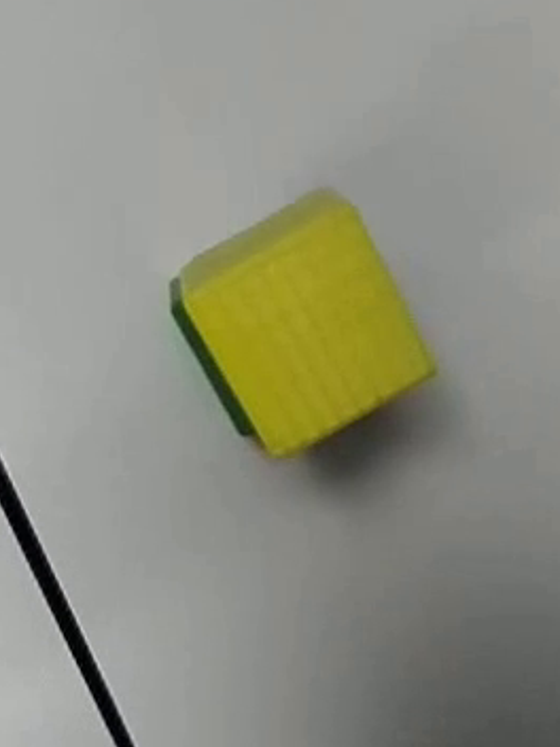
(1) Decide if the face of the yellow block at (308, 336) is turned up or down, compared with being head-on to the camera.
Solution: down
